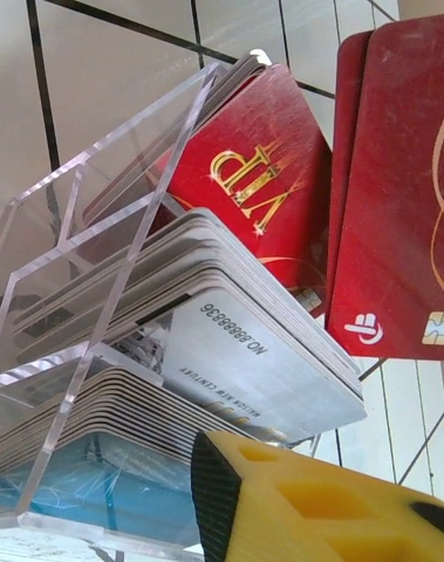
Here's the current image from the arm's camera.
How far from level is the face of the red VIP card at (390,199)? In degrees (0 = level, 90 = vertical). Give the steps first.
Normal (right, down, forward): x=0.19, y=0.49, z=-0.85
Up: x=0.86, y=-0.07, z=-0.51
Result: 56°
